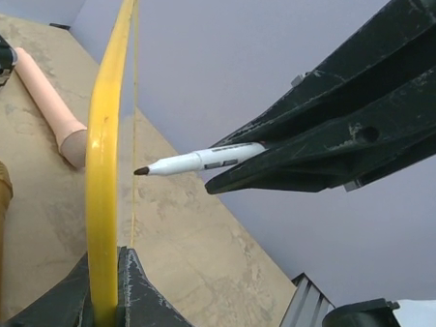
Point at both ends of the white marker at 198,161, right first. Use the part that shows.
266,149 and 134,172
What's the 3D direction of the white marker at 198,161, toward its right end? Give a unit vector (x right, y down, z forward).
x=0.69, y=-0.12, z=0.71
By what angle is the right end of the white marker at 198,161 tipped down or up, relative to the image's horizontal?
up by 10°
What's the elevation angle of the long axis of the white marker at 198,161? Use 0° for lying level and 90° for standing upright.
18°
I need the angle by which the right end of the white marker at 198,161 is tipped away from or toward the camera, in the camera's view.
away from the camera by 44°
